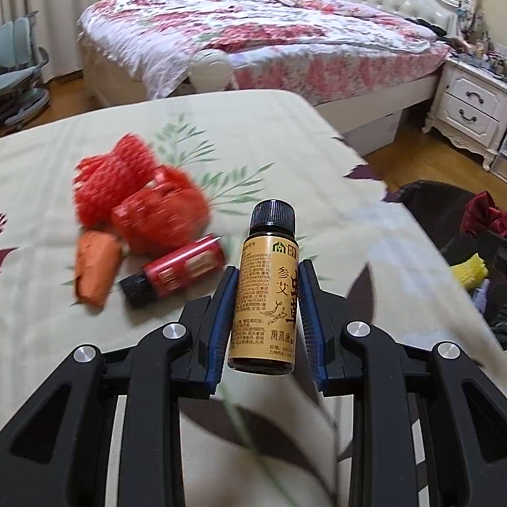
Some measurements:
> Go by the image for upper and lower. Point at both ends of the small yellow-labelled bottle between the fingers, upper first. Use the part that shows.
column 276, row 199 and column 258, row 374
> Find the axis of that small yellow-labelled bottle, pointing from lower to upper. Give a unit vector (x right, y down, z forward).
x=0.12, y=-0.89, z=0.44
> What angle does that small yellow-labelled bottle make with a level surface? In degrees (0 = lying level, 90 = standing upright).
12 deg
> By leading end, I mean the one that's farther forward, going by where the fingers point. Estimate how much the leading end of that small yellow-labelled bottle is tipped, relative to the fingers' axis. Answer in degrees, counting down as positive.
-38
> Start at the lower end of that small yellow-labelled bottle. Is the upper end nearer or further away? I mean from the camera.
further away
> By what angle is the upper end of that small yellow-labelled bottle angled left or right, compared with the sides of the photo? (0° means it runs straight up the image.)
6 deg right
